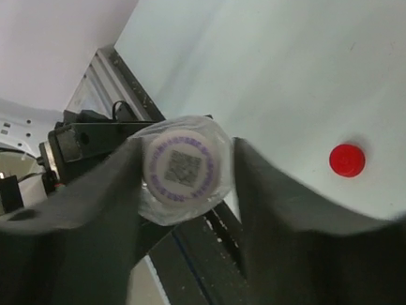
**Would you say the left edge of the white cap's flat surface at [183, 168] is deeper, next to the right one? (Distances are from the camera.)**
yes

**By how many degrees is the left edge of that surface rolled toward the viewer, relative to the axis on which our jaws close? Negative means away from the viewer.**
-8

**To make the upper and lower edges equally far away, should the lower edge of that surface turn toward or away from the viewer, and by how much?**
turn it toward the viewer by 10°

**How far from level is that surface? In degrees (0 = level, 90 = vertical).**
42°

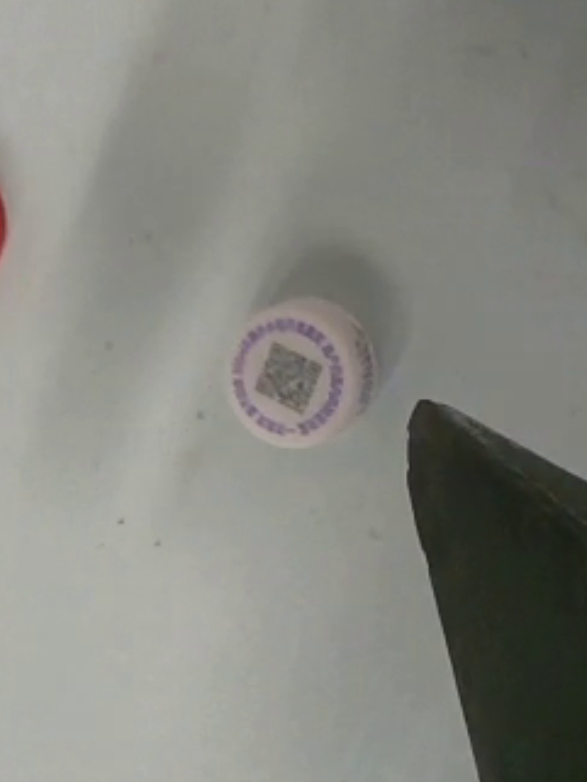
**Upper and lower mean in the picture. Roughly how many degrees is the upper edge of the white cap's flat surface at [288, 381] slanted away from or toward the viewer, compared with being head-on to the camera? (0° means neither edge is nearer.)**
toward by 3°

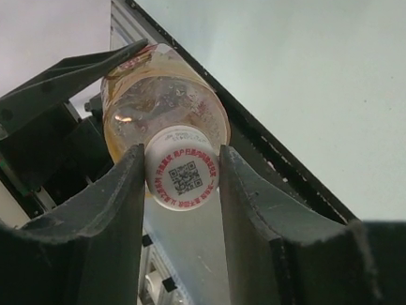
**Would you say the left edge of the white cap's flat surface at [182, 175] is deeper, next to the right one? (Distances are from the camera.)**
no

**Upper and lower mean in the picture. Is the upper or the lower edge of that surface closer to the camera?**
upper

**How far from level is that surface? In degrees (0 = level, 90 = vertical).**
70°

